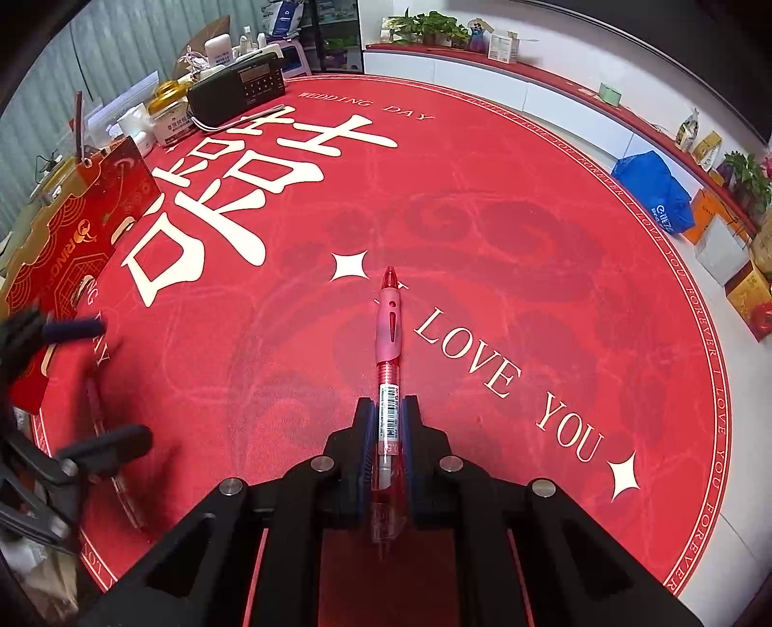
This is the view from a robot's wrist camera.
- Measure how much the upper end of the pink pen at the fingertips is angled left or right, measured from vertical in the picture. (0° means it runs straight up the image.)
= right by 1°
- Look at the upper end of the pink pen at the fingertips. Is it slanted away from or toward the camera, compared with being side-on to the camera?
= away from the camera
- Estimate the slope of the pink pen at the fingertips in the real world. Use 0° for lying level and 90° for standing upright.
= 0°
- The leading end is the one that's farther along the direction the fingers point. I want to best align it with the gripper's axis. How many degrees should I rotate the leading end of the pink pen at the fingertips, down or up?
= turn it down by 48°
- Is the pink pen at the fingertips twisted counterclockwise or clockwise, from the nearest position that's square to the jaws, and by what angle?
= clockwise by 1°
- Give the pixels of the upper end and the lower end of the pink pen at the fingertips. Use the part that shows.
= (389, 266) and (387, 542)
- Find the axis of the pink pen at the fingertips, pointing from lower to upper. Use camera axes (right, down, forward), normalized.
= (0.01, -0.86, 0.50)
